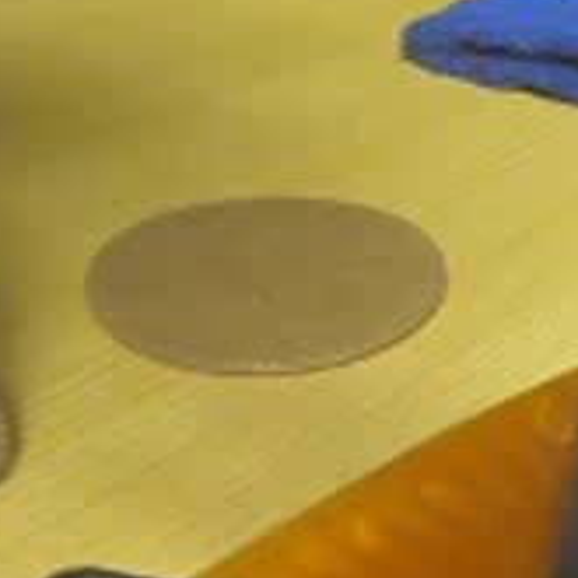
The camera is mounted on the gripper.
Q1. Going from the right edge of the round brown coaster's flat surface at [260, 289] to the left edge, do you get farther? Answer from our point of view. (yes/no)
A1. Yes

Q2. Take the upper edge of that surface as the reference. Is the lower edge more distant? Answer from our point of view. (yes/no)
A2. No

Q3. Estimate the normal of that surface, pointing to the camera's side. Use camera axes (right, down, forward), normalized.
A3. (-0.15, -0.80, -0.58)

